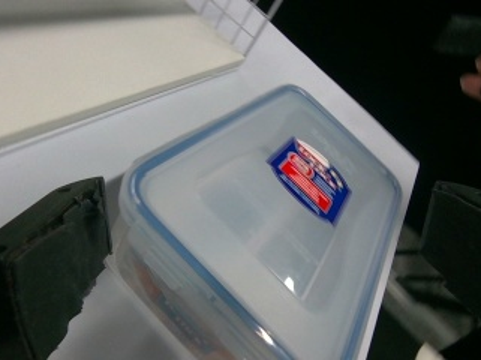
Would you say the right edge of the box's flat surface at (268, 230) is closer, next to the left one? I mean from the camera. no
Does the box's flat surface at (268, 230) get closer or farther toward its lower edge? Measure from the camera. closer
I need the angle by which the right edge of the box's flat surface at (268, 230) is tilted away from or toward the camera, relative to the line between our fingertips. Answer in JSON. {"direction": "away", "degrees": 29}
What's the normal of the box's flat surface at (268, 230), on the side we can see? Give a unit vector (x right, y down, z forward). x=0.49, y=-0.56, z=-0.67
